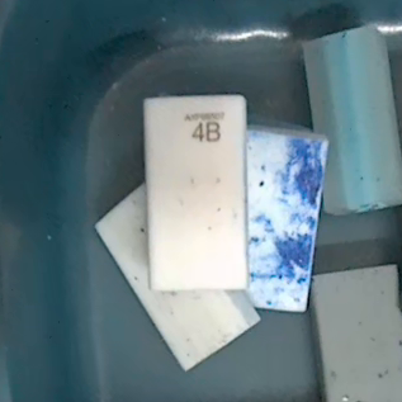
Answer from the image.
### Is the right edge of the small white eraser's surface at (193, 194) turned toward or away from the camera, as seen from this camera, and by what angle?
7 deg toward

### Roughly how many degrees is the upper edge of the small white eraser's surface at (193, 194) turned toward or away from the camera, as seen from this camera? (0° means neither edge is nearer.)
3 deg away

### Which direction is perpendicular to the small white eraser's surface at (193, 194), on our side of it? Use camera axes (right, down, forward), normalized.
(-0.12, -0.04, -0.99)

